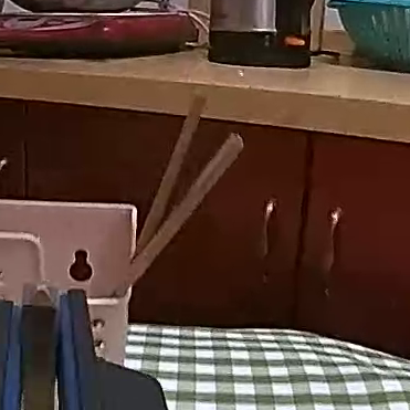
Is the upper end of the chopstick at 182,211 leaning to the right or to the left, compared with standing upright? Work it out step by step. Ends: upper 241,136; lower 123,285
Axis, lower to upper (right, down, forward): x=0.53, y=-0.64, z=-0.56
Up: x=0.06, y=-0.96, z=-0.29
Result: to the right
